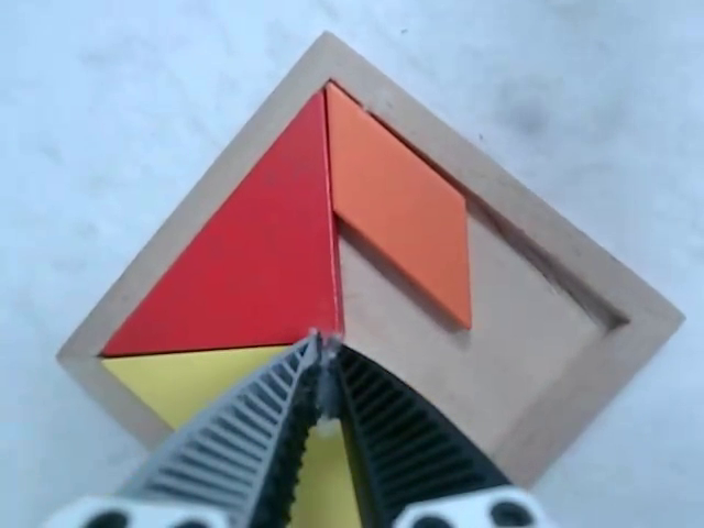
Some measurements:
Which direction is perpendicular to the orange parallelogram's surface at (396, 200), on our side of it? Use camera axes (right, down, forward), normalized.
(-0.09, -0.02, -1.00)

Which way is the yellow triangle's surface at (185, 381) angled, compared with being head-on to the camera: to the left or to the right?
Left

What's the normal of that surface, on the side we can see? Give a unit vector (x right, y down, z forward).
(-0.10, 0.03, -0.99)

